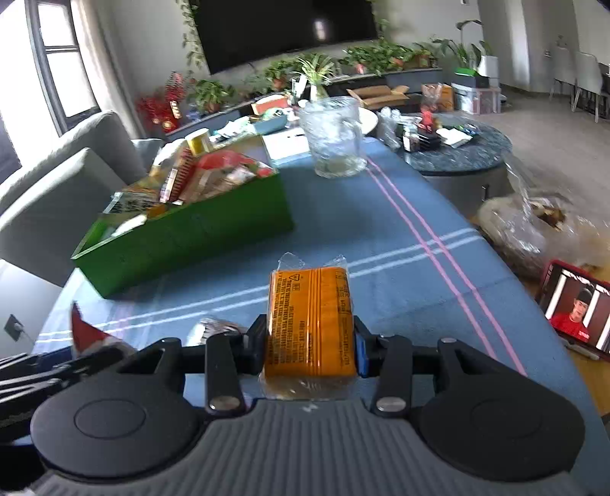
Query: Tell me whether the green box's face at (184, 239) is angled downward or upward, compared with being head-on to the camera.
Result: down
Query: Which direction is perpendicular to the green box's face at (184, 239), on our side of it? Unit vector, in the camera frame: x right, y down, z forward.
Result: x=0.20, y=0.57, z=-0.80
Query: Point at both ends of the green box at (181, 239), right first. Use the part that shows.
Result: (287, 203) and (78, 280)
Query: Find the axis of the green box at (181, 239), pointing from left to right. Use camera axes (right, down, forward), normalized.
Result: x=0.96, y=-0.29, z=0.01
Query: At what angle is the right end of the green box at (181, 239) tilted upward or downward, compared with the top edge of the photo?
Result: up by 20°
